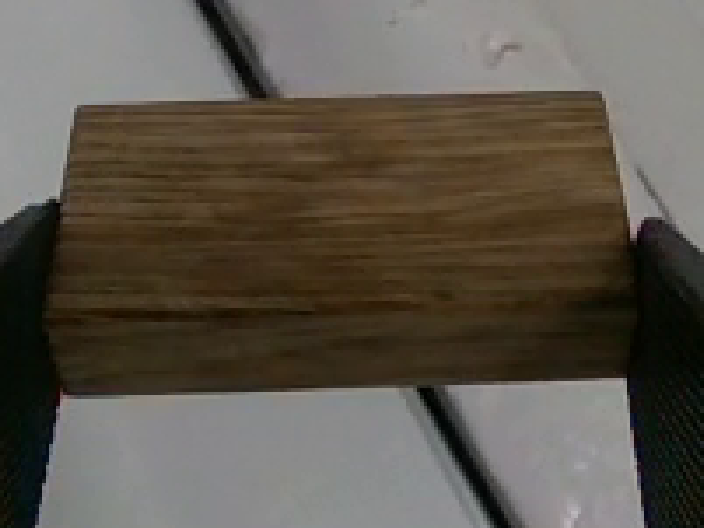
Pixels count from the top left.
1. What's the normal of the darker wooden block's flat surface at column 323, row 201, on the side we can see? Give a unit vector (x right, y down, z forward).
(-0.02, -0.59, -0.81)
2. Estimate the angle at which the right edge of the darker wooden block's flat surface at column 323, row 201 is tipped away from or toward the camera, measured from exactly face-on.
3° toward the camera
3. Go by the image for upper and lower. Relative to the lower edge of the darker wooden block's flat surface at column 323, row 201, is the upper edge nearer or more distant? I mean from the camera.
More distant
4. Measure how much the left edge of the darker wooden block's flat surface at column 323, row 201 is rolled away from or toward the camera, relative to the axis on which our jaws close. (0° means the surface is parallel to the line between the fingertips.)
0°
